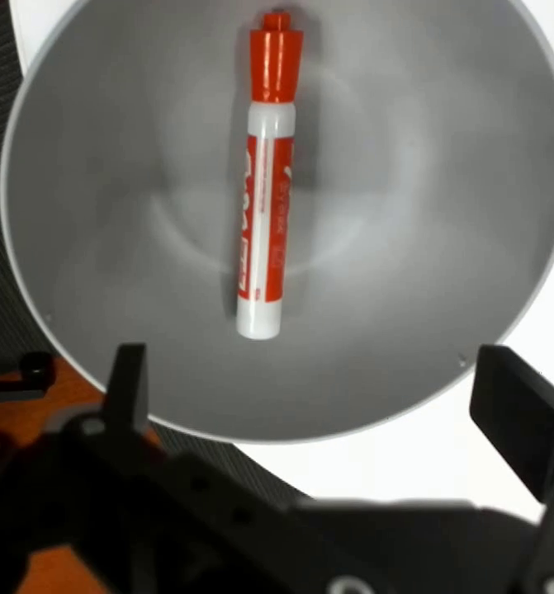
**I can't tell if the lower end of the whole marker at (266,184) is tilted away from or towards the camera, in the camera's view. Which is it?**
away

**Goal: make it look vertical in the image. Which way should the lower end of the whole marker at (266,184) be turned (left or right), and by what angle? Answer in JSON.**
{"turn": "right", "degrees": 4}

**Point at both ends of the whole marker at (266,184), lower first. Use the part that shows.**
(256,339) and (278,11)

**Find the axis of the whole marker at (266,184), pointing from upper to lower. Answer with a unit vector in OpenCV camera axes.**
[-0.07, 0.91, 0.42]

